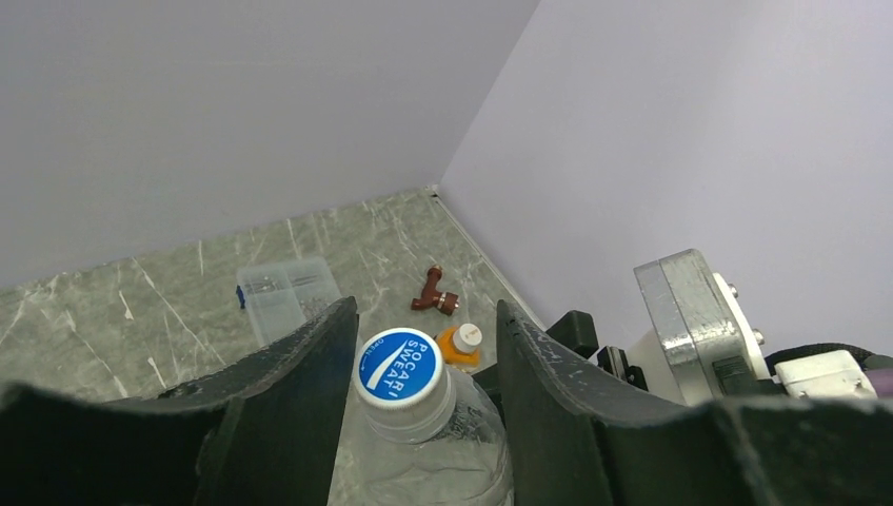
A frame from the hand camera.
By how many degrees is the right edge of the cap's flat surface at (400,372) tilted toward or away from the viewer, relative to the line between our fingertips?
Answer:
6 degrees toward the viewer
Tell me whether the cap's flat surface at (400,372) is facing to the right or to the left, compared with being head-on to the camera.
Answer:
to the left
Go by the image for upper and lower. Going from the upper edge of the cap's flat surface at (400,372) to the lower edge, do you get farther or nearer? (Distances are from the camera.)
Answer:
nearer
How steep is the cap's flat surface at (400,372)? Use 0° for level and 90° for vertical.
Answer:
30 degrees
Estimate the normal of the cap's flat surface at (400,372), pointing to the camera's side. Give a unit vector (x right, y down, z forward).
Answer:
(-0.10, -0.64, -0.76)
